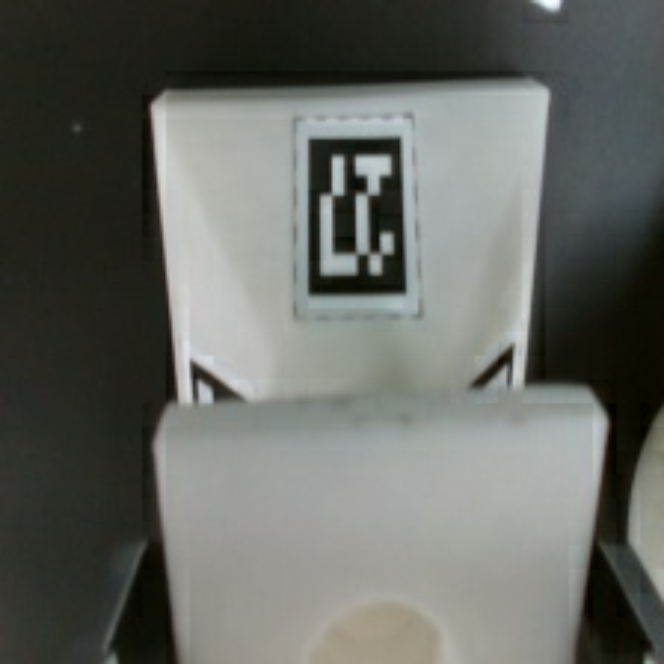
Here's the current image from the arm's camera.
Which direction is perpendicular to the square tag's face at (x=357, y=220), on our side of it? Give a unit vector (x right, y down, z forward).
x=-0.02, y=-0.07, z=-1.00

